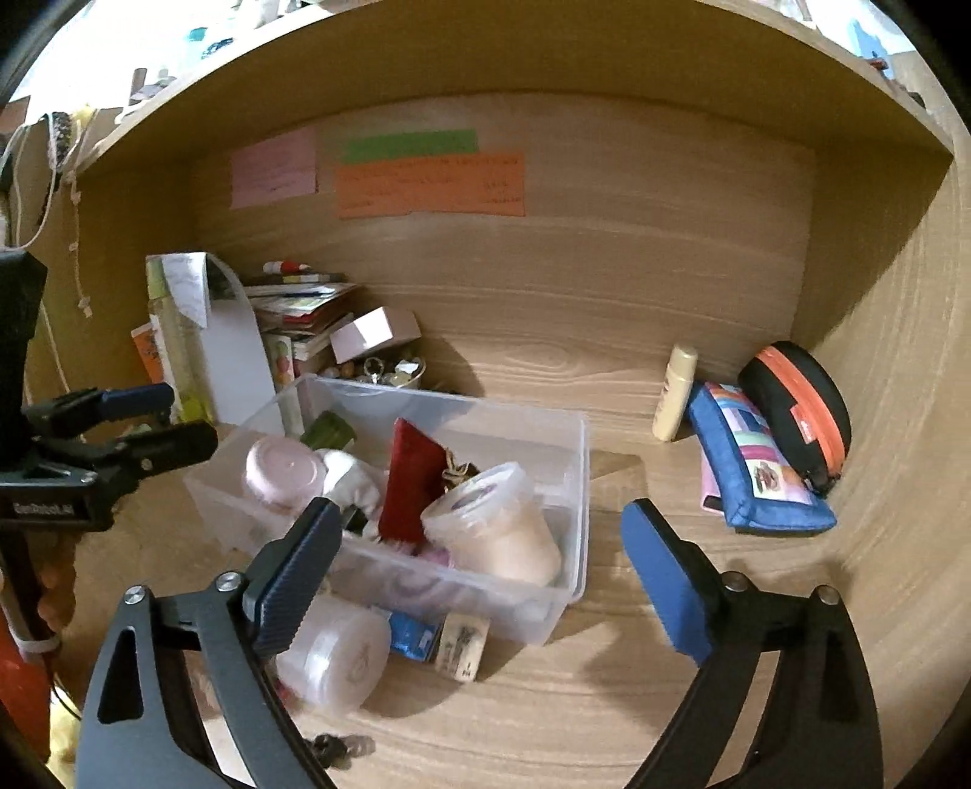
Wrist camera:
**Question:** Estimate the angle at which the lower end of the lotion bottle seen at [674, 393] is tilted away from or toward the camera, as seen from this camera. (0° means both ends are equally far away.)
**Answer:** Away by 27 deg

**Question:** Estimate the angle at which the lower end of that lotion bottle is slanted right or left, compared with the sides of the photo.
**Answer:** Left by 15 deg

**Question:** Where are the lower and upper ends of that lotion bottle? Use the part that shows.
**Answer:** [661, 440] and [686, 345]

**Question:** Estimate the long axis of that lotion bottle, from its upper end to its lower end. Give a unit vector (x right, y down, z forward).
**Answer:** (0.00, 0.86, 0.51)

